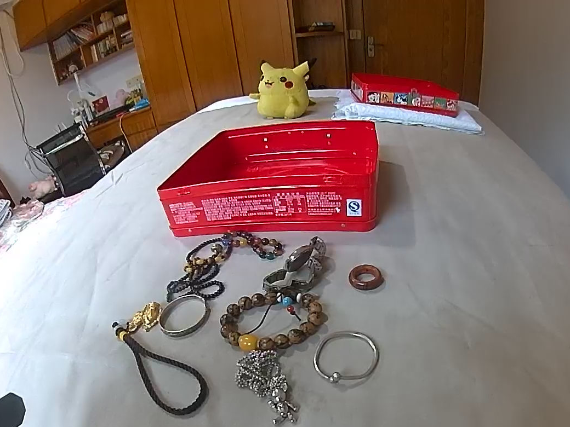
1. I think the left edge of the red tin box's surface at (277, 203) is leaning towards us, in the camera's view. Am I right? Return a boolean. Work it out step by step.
Normal (right, down, forward): (-0.20, 0.48, -0.85)
Result: False
